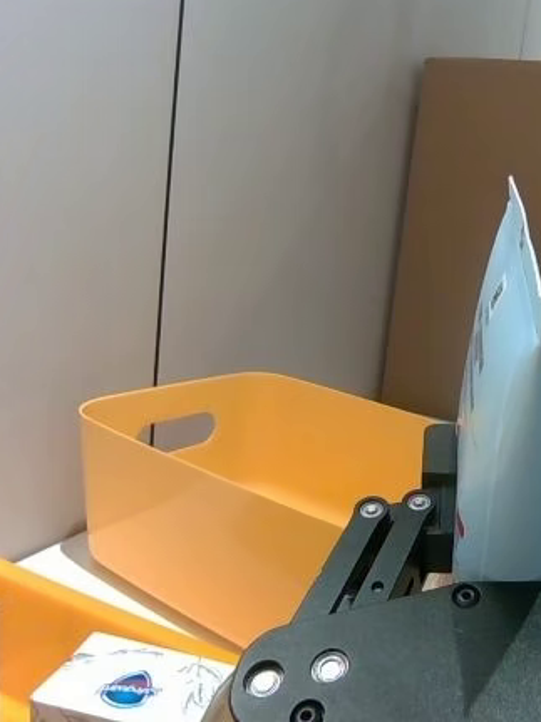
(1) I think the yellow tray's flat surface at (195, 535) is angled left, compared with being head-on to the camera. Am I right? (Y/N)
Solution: Y
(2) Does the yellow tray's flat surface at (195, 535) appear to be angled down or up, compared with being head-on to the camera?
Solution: down
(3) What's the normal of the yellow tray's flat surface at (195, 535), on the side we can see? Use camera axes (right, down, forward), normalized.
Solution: x=-0.70, y=0.23, z=-0.68
